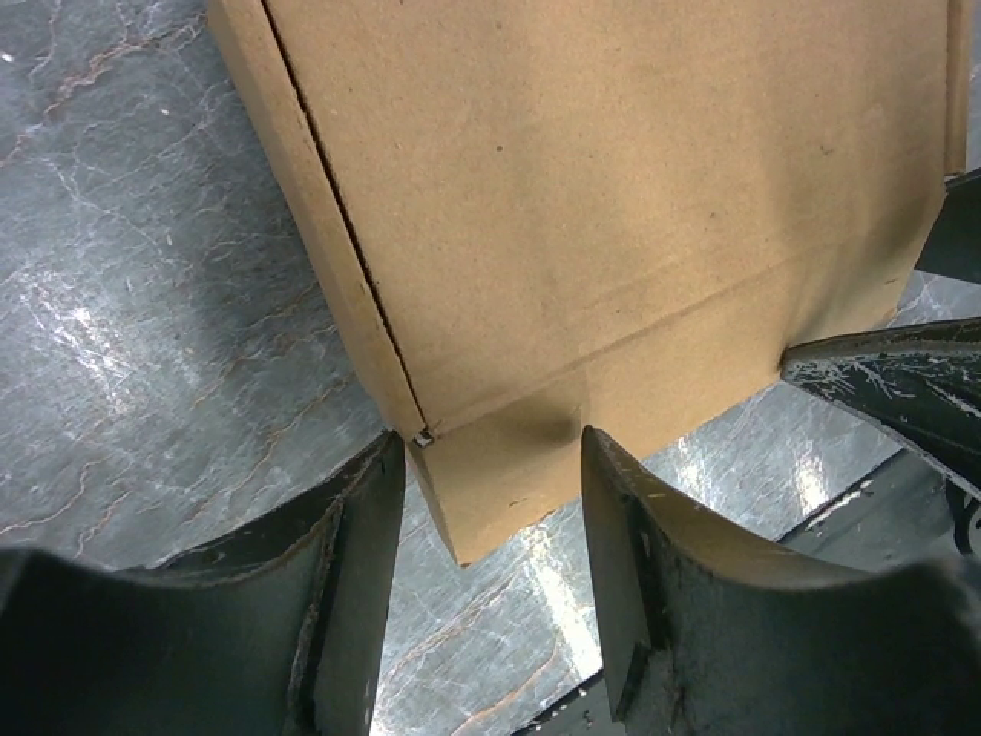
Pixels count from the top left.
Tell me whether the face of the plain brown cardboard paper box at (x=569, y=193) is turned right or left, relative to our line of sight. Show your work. Normal (right, down, forward): (0.40, 0.26, -0.88)
Result: right
